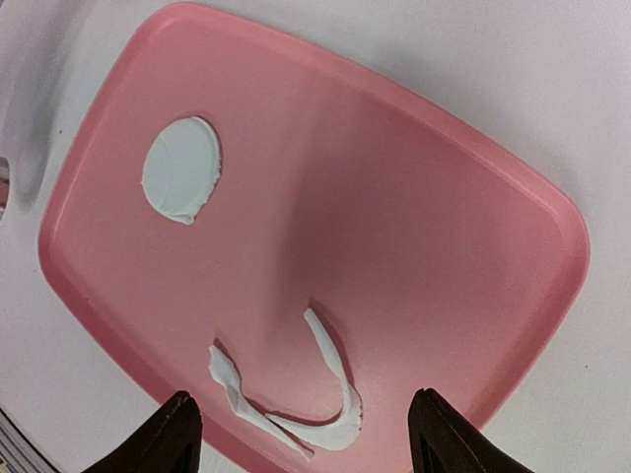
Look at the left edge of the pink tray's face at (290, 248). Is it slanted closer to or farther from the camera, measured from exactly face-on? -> farther from the camera
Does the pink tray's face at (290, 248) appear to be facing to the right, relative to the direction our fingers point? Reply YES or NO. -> NO
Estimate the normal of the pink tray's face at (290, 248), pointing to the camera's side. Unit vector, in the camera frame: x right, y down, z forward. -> [-0.19, -0.01, -0.98]
